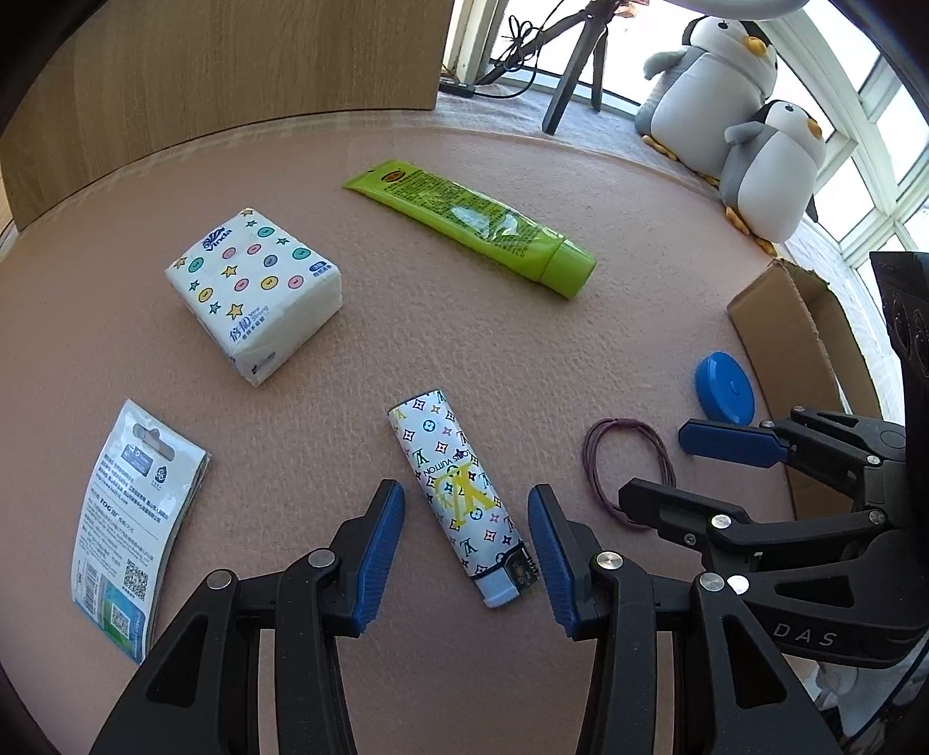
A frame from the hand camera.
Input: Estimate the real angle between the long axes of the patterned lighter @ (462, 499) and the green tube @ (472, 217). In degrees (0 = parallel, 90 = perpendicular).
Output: 24 degrees
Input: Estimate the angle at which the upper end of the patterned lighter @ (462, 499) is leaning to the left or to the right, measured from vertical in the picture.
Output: 29 degrees left
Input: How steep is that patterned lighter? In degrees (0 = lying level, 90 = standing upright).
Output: 1 degree
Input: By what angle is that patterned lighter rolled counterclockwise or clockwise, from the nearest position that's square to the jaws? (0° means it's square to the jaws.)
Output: 32 degrees CCW
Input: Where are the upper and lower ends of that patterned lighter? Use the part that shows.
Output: (409, 398) and (518, 597)
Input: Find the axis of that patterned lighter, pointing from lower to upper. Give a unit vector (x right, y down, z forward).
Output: [-0.47, -0.84, 0.28]
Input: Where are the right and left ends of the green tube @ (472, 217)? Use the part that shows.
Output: (586, 282) and (353, 166)
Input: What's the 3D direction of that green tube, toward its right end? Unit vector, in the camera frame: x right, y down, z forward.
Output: [0.79, 0.57, -0.23]
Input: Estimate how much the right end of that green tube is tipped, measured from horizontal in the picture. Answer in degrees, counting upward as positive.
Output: -26
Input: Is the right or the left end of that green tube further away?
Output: Left
